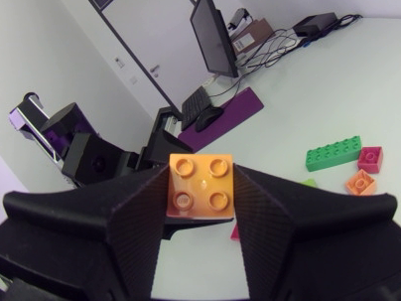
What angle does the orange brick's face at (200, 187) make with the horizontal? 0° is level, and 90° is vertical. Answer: 63 degrees
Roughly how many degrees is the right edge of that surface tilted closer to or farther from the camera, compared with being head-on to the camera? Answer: 0 degrees
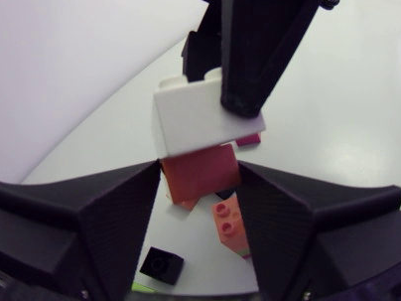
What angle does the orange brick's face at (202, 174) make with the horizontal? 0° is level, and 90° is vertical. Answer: 62 degrees
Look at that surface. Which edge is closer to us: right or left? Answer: Left
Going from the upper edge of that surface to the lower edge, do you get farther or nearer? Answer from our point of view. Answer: Farther
